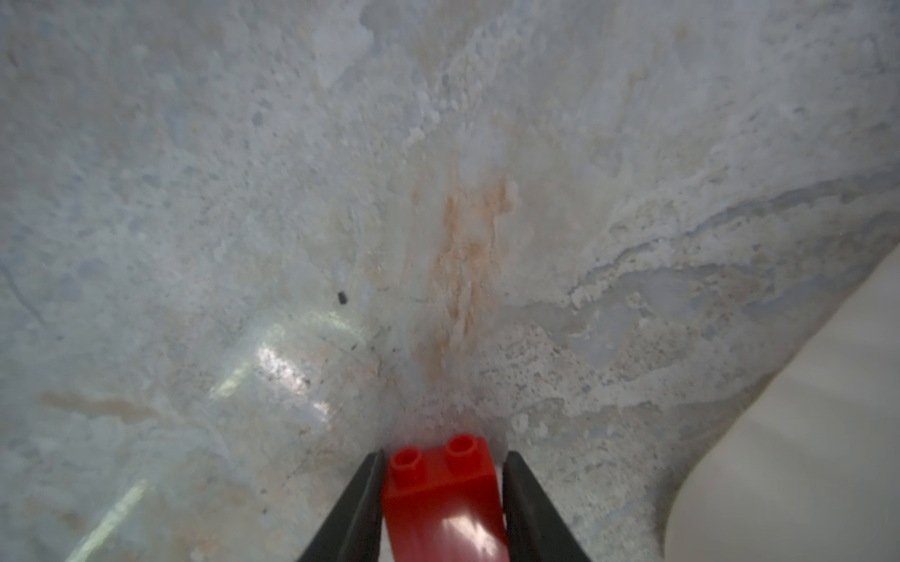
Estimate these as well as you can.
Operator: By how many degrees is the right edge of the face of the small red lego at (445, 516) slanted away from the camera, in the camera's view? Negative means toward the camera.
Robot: 3
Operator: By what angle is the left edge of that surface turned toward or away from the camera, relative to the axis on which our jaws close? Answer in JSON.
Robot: {"direction": "toward", "degrees": 1}
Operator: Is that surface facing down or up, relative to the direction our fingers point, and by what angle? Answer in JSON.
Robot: {"direction": "up", "degrees": 21}
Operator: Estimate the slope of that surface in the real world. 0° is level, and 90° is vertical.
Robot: 5 deg
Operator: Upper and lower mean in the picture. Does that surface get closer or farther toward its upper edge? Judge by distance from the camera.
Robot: Closer
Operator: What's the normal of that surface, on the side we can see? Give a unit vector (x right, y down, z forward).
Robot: (0.05, 0.07, -1.00)
